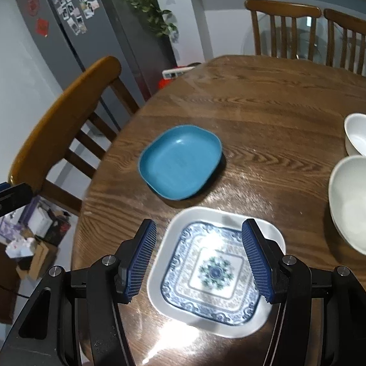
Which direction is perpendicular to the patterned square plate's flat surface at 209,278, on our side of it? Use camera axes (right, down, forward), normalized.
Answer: (-0.24, -0.48, -0.84)
